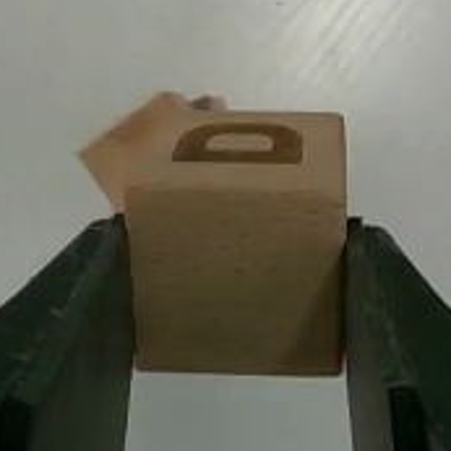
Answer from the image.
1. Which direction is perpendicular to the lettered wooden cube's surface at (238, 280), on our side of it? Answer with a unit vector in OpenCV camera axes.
[-0.11, 0.44, -0.89]
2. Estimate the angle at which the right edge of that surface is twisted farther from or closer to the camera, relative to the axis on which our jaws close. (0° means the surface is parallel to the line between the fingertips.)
4° closer to the camera.
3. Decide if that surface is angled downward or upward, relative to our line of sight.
Downward.
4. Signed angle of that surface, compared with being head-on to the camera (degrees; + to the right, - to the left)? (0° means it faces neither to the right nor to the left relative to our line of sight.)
-6
